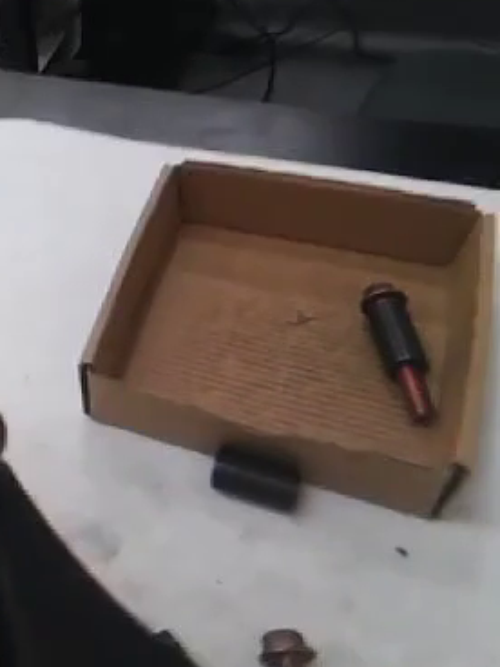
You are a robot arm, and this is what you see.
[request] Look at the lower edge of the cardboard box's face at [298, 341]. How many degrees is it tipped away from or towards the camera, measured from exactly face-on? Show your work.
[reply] Normal (right, down, forward): (0.10, -0.66, -0.75)
Result: Towards by 41 degrees
